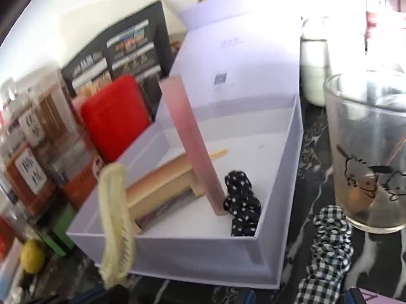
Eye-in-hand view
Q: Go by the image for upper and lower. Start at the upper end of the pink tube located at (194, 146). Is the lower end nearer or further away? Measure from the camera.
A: further away
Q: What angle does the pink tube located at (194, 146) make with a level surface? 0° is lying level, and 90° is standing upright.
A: 89°
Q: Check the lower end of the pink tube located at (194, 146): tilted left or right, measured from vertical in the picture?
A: right
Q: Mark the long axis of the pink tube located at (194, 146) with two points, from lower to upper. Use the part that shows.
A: (224, 215) and (169, 76)
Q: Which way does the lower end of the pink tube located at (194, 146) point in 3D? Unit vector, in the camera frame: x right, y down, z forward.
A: (0.35, 0.83, 0.44)
